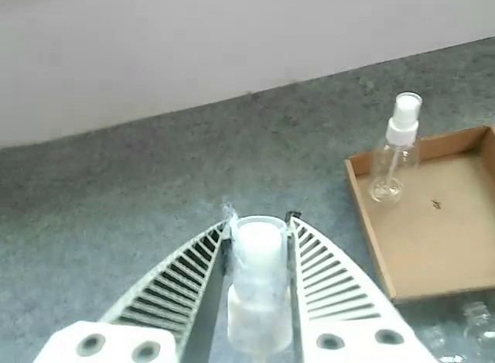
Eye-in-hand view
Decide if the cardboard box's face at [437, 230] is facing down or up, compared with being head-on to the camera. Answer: Up.
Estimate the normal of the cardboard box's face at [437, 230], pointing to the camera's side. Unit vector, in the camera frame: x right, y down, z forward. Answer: x=-0.23, y=-0.47, z=-0.86
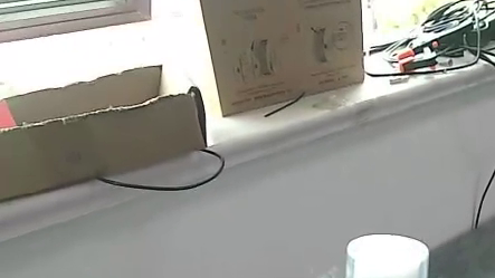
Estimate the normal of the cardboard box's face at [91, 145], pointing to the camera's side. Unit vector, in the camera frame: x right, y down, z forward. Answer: x=0.27, y=0.42, z=-0.87
